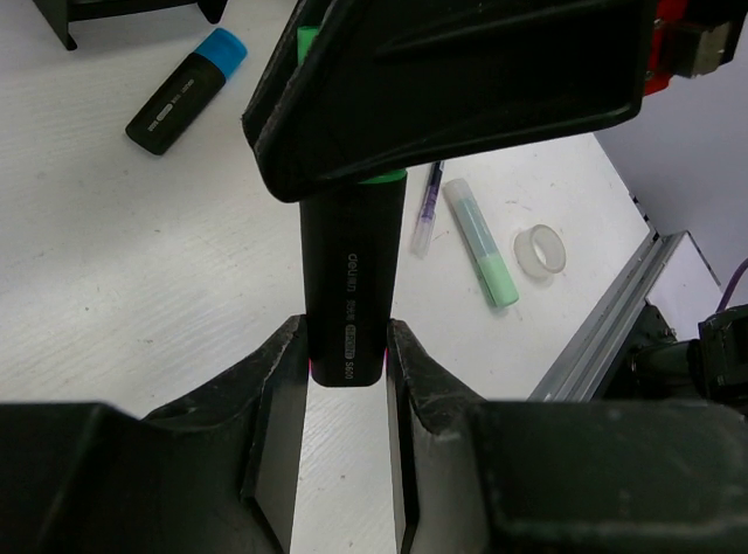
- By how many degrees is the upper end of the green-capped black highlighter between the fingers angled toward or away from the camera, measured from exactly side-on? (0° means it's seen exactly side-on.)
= 30 degrees toward
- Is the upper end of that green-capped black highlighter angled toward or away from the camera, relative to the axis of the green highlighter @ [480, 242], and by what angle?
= 37 degrees toward
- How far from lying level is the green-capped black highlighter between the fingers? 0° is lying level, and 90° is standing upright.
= 41 degrees
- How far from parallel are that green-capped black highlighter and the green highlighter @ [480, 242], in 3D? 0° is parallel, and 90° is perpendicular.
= 43 degrees
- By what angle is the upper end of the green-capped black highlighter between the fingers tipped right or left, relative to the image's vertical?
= 2 degrees right
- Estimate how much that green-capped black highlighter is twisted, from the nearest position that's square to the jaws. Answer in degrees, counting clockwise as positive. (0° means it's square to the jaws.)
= 3
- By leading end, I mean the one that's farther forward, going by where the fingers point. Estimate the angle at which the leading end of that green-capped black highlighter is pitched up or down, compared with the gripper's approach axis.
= 67 degrees up
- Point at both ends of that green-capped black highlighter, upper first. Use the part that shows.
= [353, 166] and [345, 387]
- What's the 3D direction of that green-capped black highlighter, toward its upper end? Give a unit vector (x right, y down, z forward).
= (0.06, -0.88, -0.47)
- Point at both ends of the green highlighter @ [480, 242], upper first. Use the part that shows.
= [453, 180] and [507, 306]
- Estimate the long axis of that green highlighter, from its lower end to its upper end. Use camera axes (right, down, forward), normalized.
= (-0.36, -0.92, 0.13)
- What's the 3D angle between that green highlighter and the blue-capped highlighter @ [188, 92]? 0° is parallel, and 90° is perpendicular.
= 48 degrees
